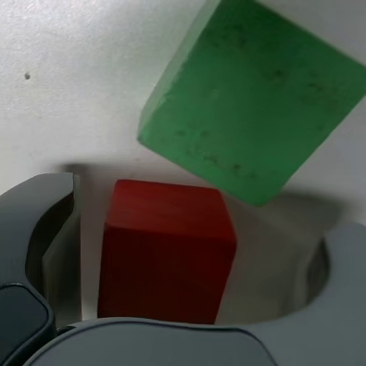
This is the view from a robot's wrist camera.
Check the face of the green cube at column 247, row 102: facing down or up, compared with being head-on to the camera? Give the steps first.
Normal (right, down, forward): (0.07, 0.35, -0.93)
Result: Down.
